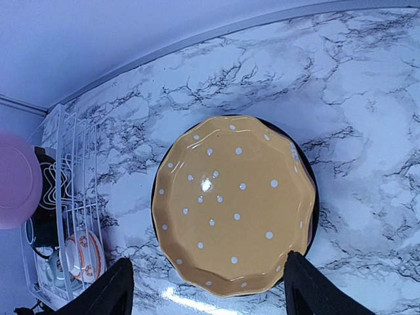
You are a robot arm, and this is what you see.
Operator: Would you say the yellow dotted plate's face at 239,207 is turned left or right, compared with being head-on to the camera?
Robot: Left
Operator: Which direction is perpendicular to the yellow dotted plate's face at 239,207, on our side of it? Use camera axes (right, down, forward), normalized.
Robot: [-0.56, -0.15, -0.81]
